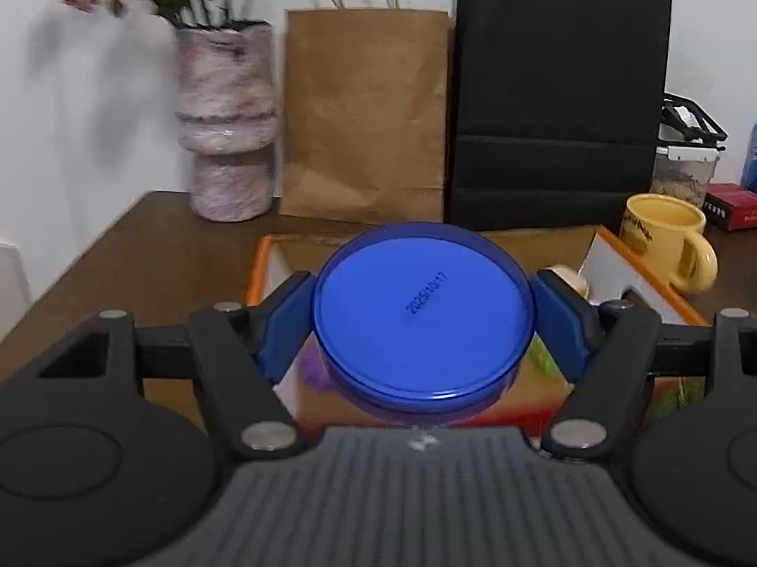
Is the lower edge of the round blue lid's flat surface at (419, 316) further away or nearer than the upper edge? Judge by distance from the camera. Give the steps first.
Normal (right, down, forward): (-0.04, -0.61, -0.79)
Result: nearer
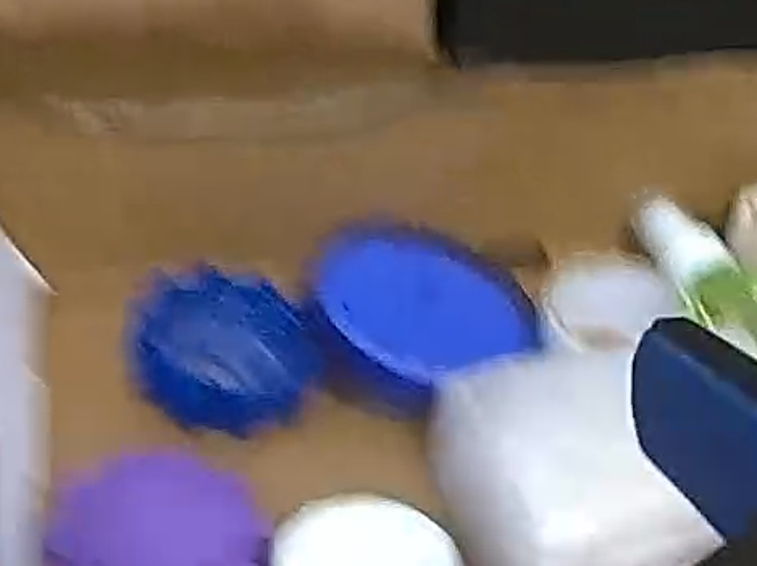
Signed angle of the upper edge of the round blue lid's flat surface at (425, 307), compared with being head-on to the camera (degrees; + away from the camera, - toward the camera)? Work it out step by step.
Normal (right, down, forward): (0.26, -0.71, -0.66)
Result: 47
